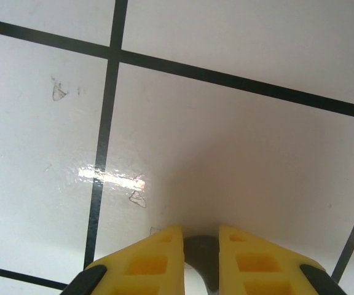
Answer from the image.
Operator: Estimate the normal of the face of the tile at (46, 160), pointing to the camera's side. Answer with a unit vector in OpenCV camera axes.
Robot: (-0.14, 0.25, -0.96)
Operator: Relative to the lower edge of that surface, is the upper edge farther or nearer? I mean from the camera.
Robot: Nearer.
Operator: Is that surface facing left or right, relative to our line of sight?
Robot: Left.
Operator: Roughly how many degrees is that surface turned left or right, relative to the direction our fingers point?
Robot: Left by 3°.
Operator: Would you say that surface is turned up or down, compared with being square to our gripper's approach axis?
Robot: Up.
